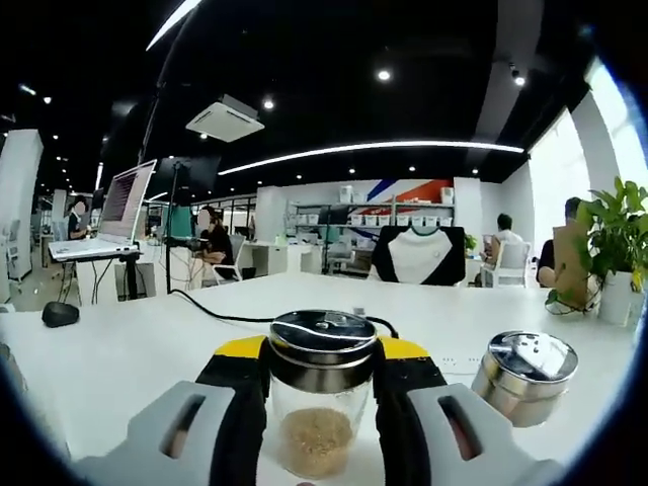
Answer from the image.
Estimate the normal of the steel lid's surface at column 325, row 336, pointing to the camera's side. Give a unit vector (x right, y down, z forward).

(0.07, -0.98, -0.18)

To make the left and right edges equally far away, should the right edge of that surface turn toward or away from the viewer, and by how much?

Turn it toward the viewer by 8 degrees.

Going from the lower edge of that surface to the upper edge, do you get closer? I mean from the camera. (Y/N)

N

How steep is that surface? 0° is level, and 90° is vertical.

9 degrees.

